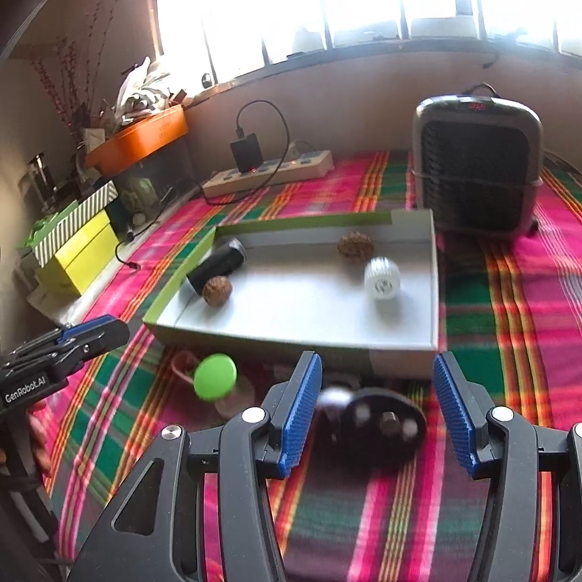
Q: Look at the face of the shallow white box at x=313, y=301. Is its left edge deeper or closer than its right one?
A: Deeper
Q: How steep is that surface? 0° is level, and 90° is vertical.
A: 1 degree
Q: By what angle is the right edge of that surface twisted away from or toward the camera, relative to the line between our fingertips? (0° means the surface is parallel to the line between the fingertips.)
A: 7 degrees toward
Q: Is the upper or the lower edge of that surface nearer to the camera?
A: Lower
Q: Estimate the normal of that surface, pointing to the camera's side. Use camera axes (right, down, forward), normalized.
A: x=-0.31, y=-0.70, z=-0.64
